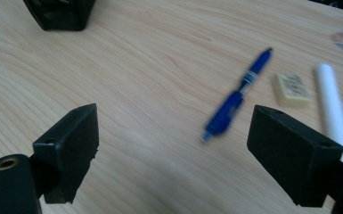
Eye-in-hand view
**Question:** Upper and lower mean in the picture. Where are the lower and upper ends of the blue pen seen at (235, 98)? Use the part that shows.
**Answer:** (206, 142) and (269, 47)

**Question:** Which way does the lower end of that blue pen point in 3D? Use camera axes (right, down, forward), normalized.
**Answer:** x=-0.57, y=0.63, z=-0.52

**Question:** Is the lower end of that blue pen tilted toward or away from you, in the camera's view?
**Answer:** Toward me.

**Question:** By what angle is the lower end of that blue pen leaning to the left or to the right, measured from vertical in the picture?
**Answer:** To the left by 34 degrees.

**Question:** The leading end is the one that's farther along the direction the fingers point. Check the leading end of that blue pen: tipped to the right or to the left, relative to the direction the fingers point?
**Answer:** To the right.

